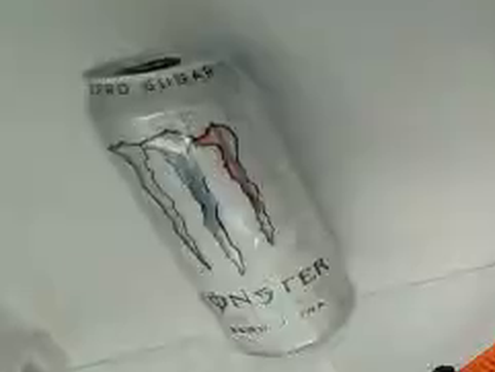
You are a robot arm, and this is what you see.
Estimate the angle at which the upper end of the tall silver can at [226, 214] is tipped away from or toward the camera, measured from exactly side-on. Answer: 21° toward
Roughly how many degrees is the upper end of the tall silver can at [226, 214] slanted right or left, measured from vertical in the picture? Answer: 29° left
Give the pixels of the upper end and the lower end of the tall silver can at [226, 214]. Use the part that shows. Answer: [140, 55] and [304, 348]
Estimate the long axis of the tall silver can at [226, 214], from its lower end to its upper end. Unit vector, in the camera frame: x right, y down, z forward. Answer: [-0.34, -0.89, -0.31]
